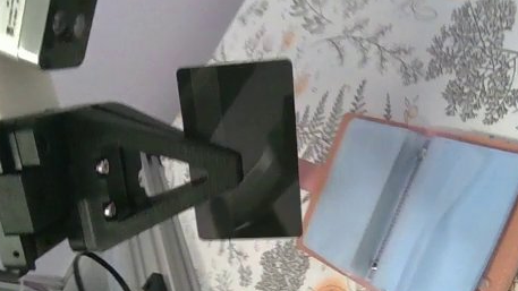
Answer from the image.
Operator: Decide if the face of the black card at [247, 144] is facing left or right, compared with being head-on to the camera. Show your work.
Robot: Normal (right, down, forward): x=-0.15, y=0.14, z=-0.98
Result: Left
